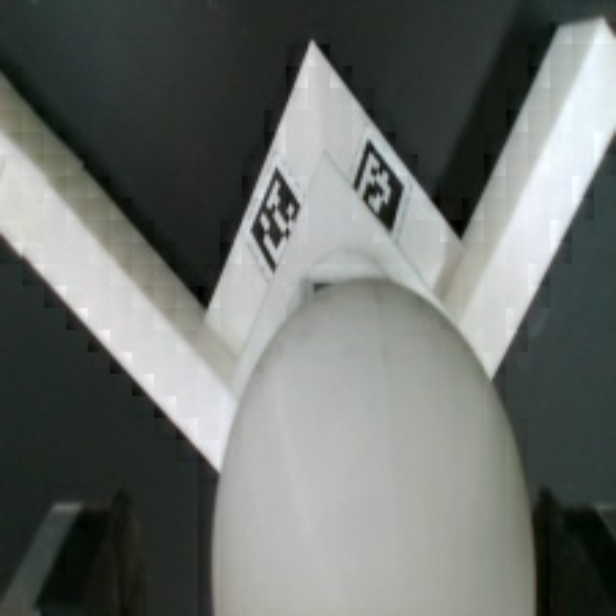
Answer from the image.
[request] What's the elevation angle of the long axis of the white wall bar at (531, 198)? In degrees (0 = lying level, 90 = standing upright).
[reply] 4 degrees
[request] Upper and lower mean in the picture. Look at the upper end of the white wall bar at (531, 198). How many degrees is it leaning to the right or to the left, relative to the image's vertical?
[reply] Right by 23 degrees
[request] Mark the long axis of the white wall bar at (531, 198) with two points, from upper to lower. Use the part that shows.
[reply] (604, 21) and (467, 348)
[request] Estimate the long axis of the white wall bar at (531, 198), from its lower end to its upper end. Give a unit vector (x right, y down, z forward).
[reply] [0.55, -0.82, -0.17]
